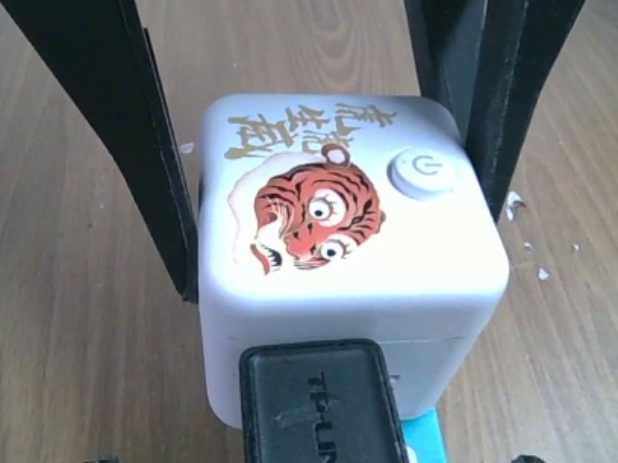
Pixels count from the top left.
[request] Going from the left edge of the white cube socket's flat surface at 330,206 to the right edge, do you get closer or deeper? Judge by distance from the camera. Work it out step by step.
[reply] Normal (right, down, forward): (0.09, -0.65, -0.76)
Result: Deeper
